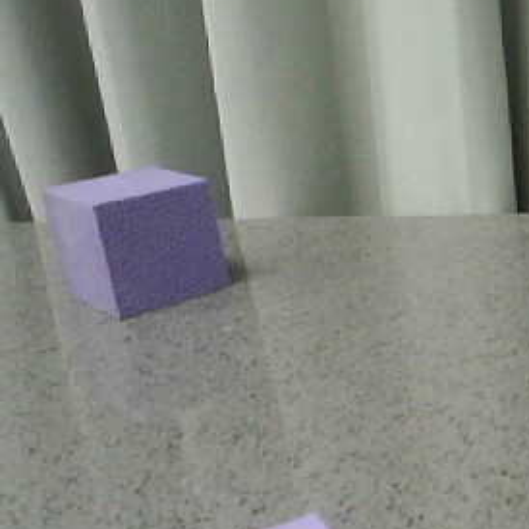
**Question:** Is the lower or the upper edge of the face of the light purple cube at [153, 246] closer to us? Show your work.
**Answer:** Normal (right, down, forward): [0.52, 0.15, -0.84]
Result: the upper edge

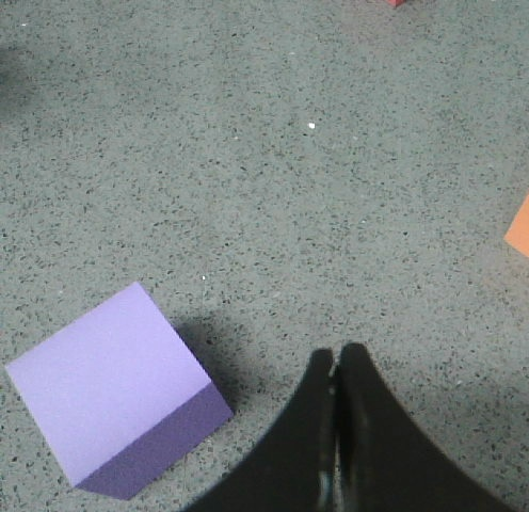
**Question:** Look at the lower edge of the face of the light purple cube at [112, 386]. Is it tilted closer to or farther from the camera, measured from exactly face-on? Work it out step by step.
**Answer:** Normal (right, down, forward): [-0.09, -0.47, -0.88]
Result: closer to the camera

